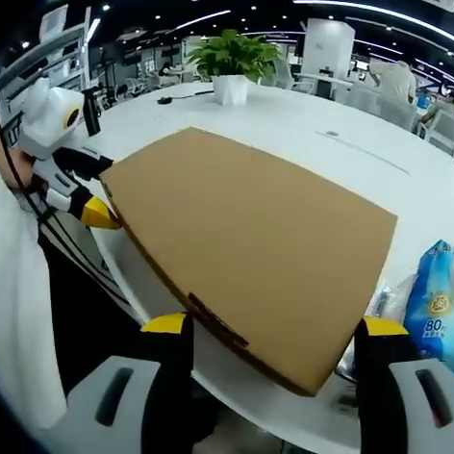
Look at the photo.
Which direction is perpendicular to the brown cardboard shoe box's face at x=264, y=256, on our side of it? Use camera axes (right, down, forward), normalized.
(-0.10, -0.68, -0.73)
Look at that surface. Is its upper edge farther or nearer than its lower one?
Farther.
